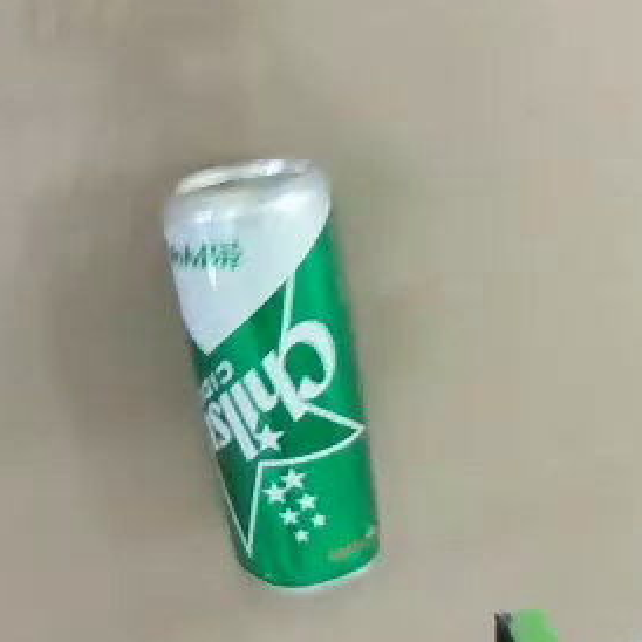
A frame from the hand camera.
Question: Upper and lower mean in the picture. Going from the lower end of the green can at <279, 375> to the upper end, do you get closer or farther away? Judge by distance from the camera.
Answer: Closer

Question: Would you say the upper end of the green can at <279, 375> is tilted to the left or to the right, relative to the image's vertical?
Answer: To the left

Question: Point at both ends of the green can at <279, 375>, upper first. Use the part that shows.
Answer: <236, 164> and <318, 588>

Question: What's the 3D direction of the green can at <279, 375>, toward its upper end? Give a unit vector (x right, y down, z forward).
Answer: (-0.16, -0.94, -0.29)

